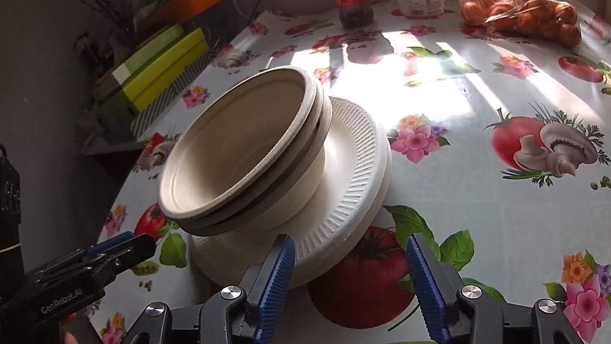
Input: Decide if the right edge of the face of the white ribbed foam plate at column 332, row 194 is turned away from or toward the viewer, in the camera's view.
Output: toward
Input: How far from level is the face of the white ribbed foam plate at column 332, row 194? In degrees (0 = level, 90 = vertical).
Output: 12°
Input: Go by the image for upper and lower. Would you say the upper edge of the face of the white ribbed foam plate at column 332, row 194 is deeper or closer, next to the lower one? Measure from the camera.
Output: deeper
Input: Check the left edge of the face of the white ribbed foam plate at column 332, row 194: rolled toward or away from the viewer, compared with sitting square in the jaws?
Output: away
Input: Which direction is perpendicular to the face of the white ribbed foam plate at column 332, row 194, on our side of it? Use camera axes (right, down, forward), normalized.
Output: x=-0.54, y=-0.61, z=-0.58
